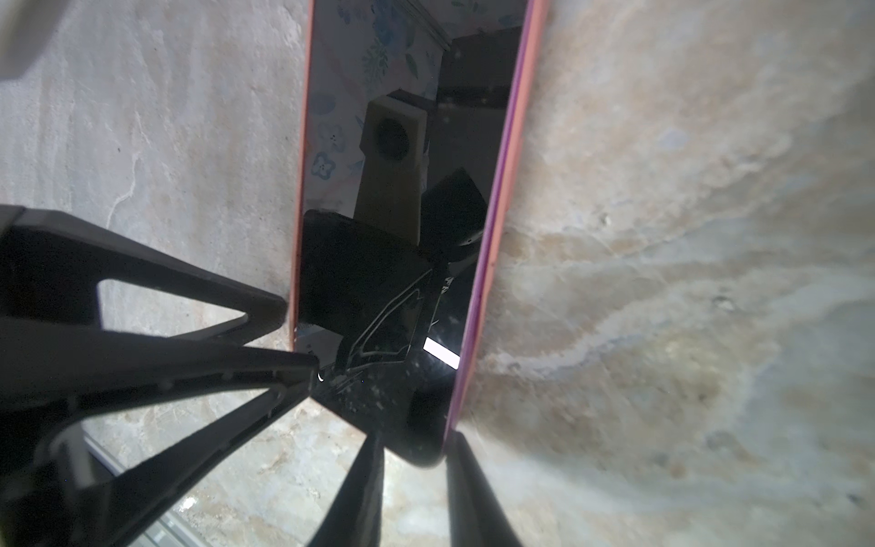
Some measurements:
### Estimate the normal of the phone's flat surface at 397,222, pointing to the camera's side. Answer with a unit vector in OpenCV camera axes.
(-0.28, 0.13, -0.95)

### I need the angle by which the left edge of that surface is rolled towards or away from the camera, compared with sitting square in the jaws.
away from the camera by 21°

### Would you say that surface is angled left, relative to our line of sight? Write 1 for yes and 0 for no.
1

